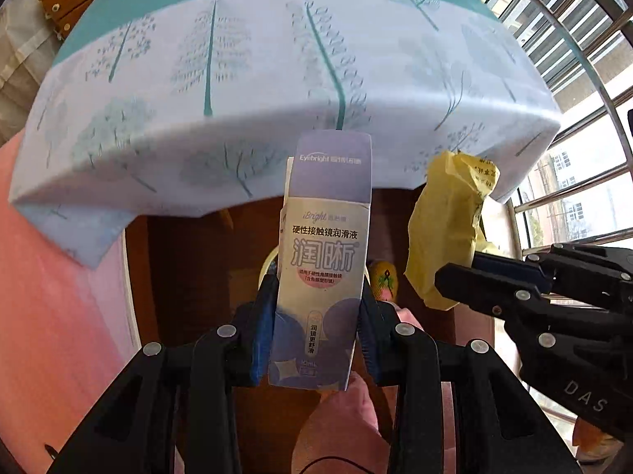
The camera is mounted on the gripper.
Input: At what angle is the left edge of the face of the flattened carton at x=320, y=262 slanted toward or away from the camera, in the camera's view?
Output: 5 degrees away from the camera
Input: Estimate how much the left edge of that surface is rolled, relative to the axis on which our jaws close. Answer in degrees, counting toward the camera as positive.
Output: -8
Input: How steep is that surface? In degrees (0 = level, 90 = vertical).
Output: 12 degrees
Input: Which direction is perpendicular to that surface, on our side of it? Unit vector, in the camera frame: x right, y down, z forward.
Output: x=-0.10, y=-0.05, z=-0.99
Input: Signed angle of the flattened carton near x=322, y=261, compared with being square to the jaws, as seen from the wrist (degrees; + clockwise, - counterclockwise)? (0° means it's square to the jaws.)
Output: 5
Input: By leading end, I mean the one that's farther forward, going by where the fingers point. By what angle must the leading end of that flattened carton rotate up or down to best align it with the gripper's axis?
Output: Turn it 69 degrees down
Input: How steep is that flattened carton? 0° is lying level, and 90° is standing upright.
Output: 6 degrees
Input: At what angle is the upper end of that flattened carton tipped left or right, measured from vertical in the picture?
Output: 5 degrees right
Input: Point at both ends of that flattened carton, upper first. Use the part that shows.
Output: x=331, y=130 and x=310, y=390
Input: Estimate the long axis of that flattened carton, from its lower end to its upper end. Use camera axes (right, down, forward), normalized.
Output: x=0.08, y=-1.00, z=0.04
